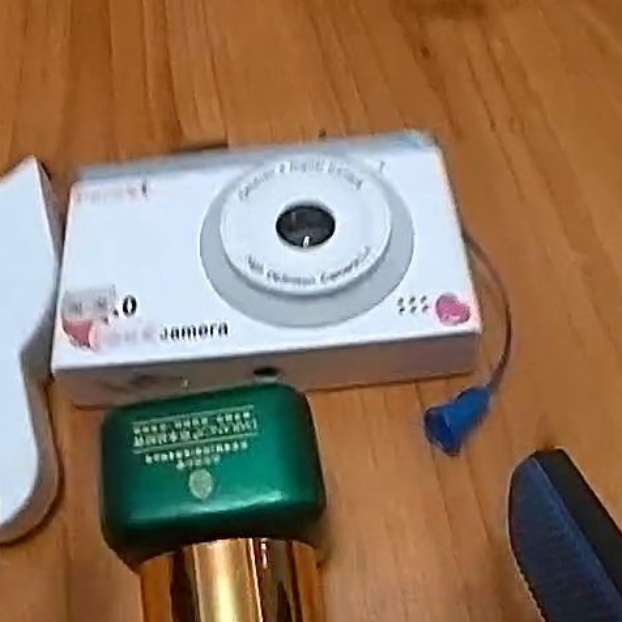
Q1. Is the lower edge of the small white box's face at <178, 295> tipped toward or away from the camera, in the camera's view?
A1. toward

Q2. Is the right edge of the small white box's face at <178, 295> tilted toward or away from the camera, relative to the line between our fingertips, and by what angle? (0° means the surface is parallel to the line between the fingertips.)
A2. 7 degrees toward

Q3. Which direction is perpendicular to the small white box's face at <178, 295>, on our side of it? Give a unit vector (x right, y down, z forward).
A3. (-0.06, -0.51, -0.86)

